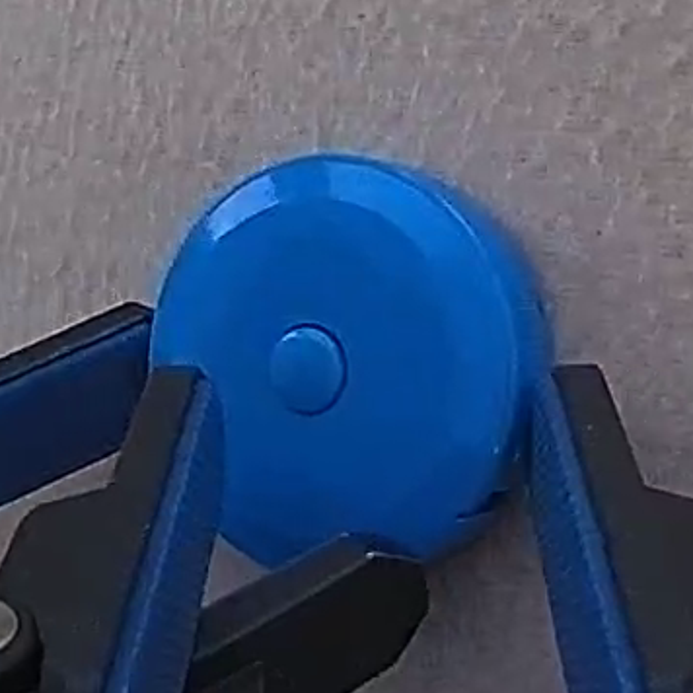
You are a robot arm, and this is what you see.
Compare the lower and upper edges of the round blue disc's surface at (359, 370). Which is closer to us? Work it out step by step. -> Normal (right, down, forward): [-0.50, 0.13, -0.86]
Result: upper
